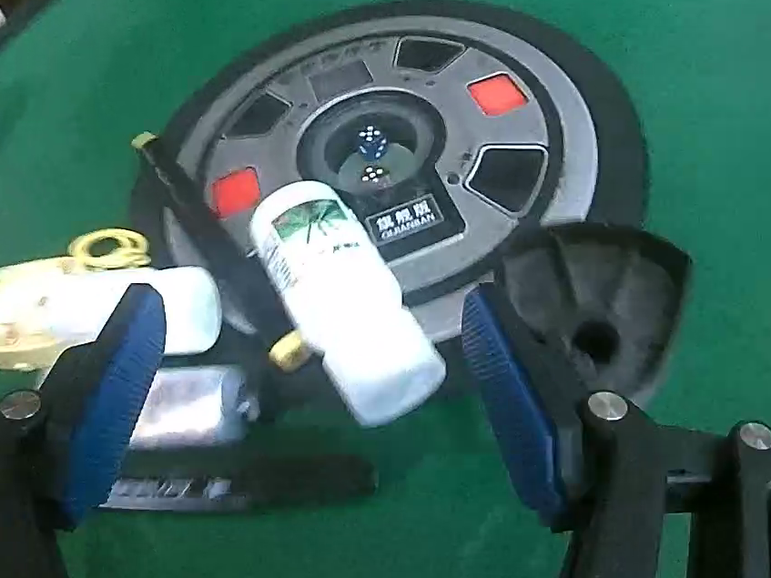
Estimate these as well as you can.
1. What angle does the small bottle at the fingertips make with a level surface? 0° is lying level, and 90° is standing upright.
8°.
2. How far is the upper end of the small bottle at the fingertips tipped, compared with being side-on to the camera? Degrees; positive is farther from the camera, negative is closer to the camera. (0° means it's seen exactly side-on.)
26
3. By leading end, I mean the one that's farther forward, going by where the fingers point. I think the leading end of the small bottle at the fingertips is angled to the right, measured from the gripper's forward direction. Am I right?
No.
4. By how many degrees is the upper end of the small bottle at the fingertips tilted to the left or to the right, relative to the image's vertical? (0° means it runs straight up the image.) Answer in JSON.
{"direction": "left", "degrees": 29}
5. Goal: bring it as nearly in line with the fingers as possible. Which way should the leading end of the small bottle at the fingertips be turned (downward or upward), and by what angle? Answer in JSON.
{"turn": "down", "degrees": 32}
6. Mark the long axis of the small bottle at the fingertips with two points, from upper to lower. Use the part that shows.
(x=279, y=189) and (x=405, y=413)
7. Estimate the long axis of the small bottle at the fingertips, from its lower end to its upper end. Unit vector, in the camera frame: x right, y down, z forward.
(-0.48, -0.78, 0.40)
